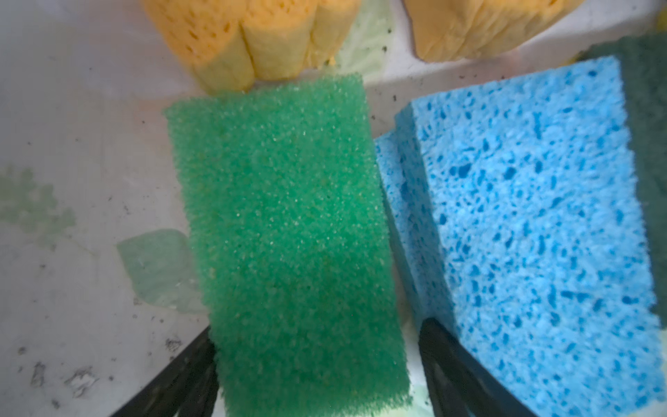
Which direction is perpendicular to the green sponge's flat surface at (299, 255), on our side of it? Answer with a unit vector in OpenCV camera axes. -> x=0.13, y=0.05, z=-0.99
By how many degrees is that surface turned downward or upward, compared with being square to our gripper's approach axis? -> 26° up
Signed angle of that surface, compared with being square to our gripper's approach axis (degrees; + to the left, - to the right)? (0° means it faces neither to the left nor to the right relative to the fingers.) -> -5
